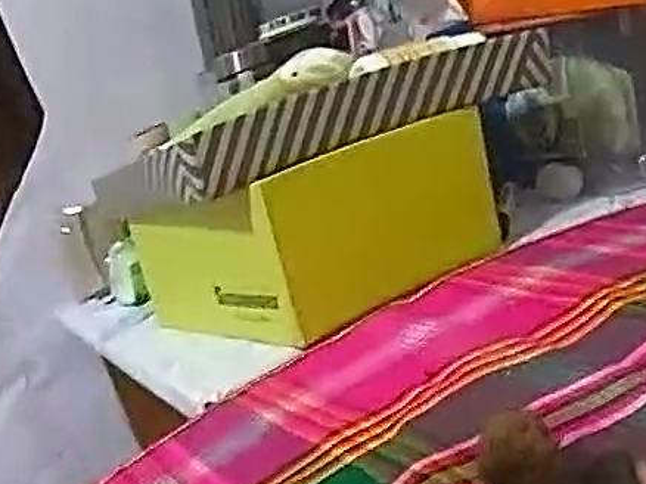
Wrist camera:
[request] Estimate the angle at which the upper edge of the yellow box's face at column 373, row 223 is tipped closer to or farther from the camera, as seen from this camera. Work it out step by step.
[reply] Normal (right, down, forward): (0.45, 0.03, -0.89)
Result: closer by 2°
